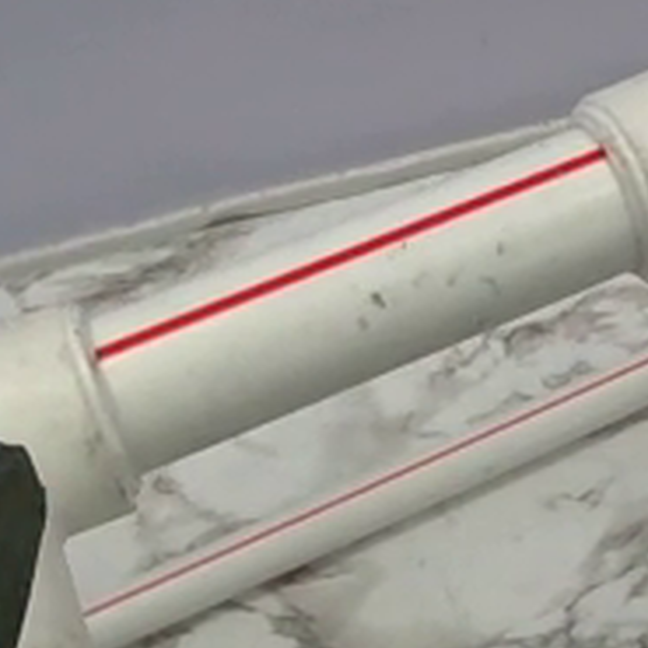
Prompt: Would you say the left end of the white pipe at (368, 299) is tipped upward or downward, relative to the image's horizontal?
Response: Down.

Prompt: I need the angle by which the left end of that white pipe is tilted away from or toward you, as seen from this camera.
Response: 9° toward.

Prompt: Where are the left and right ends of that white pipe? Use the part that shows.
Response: (106, 402) and (623, 199)

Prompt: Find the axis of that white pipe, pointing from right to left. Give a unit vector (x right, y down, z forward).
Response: [-0.92, 0.36, -0.12]

